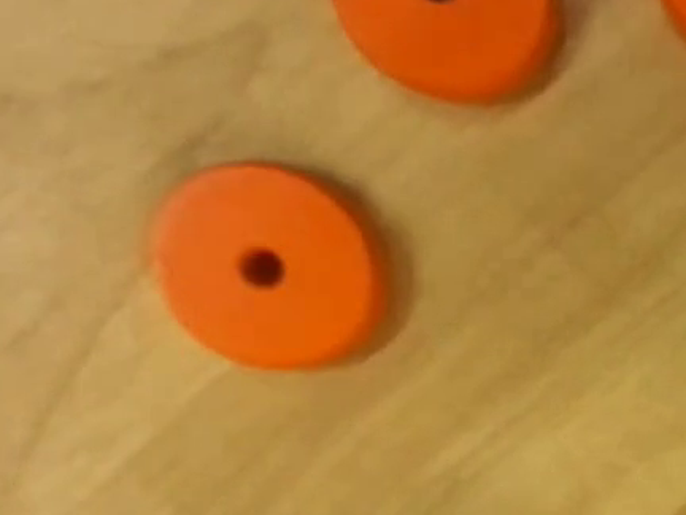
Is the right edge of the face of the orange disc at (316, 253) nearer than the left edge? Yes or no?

Yes.

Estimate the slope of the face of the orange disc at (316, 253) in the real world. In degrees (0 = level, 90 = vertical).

3°.

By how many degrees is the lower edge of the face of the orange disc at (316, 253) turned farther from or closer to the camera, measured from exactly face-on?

Farther by 1°.

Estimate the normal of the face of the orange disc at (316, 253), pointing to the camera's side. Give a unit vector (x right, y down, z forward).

[-0.29, 0.02, -0.96]

